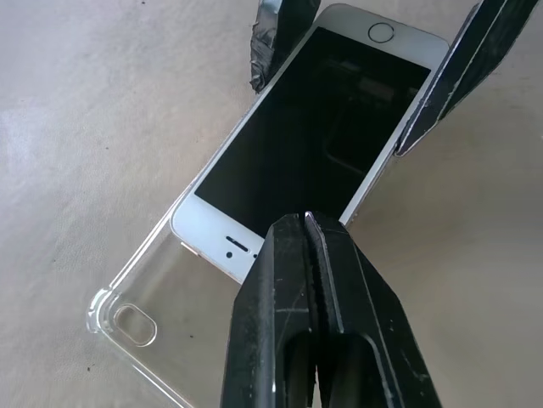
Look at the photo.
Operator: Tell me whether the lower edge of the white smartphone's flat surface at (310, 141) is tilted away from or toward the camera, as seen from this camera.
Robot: Toward.
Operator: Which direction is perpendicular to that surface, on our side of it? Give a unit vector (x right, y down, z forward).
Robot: x=-0.12, y=-0.33, z=-0.94
